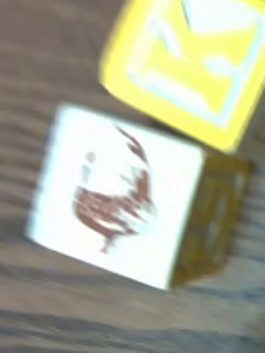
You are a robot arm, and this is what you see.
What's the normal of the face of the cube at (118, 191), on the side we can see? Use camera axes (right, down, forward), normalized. [-0.50, -0.02, -0.87]
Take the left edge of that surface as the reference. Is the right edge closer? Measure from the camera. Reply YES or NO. YES
